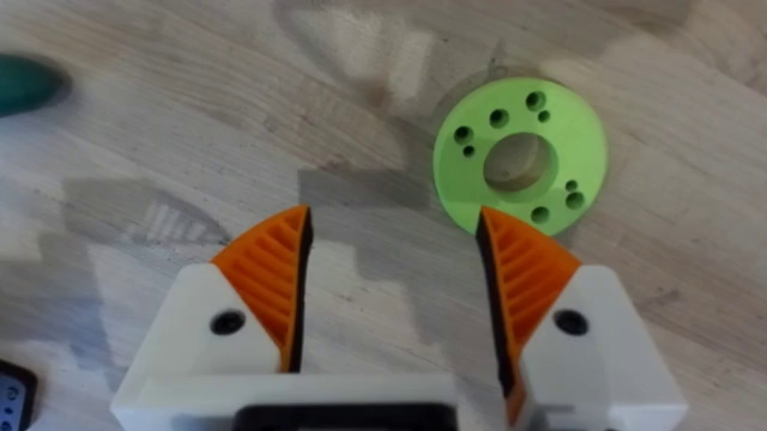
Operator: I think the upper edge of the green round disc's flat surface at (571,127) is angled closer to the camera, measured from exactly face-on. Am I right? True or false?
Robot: true
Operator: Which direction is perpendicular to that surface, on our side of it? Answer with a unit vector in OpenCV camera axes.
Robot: (-0.06, 0.39, -0.92)
